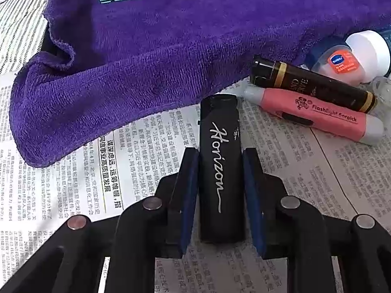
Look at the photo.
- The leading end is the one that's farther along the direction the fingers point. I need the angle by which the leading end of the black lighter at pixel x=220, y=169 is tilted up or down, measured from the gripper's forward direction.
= 41° up
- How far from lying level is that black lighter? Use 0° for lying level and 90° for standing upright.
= 1°
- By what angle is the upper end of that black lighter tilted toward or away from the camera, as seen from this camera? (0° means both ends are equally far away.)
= 17° away
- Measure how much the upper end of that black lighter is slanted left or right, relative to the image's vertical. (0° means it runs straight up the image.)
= 2° left
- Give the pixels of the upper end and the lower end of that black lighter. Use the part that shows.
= x=217, y=94 and x=223, y=243
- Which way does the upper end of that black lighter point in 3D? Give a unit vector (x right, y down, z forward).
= x=0.01, y=-0.93, z=0.36
